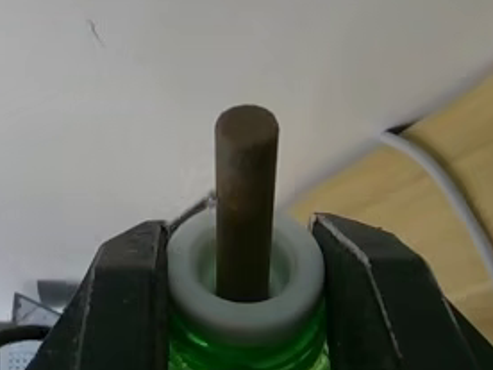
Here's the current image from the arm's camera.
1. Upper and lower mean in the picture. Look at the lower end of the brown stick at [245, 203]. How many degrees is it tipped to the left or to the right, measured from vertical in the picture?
left by 1 degree
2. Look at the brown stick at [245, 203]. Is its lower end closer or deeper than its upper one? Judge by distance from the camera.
deeper
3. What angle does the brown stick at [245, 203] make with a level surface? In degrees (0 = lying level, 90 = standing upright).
15 degrees
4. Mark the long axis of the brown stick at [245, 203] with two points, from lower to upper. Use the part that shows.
[243, 301] and [247, 105]
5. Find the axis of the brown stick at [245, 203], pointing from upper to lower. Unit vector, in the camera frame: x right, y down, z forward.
x=-0.02, y=0.82, z=0.57
